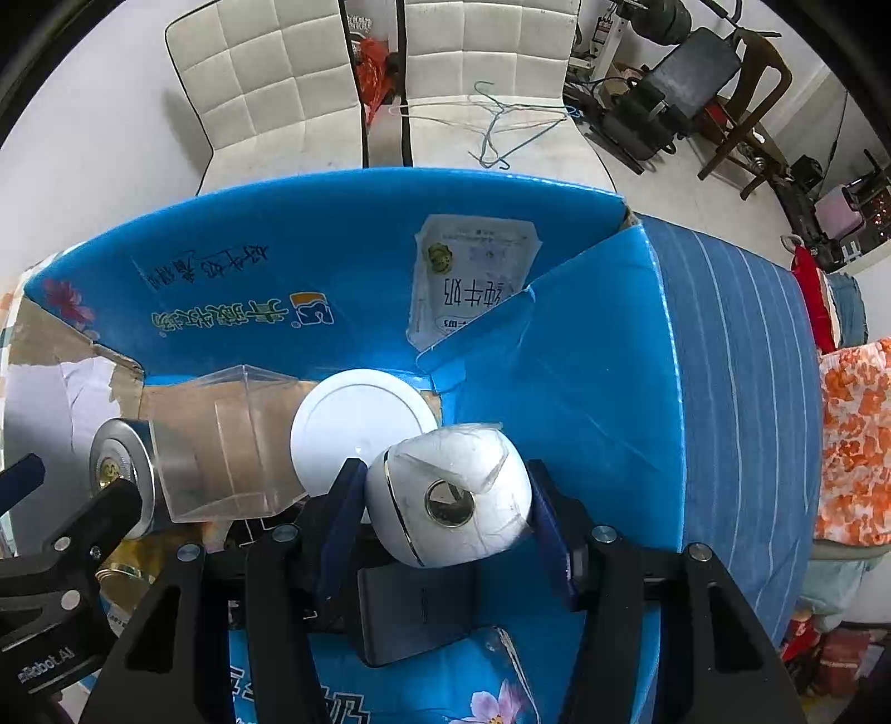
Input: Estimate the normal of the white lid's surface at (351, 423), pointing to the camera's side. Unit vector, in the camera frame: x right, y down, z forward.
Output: (0.03, -0.16, -0.99)
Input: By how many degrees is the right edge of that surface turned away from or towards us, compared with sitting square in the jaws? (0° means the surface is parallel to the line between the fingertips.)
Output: 1° away.
